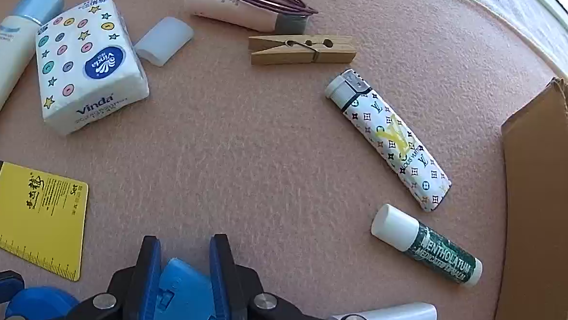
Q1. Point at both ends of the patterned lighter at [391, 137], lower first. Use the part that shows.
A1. [440, 202] and [335, 77]

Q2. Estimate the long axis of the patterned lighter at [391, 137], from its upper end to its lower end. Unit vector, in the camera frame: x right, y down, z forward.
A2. x=0.65, y=0.74, z=-0.16

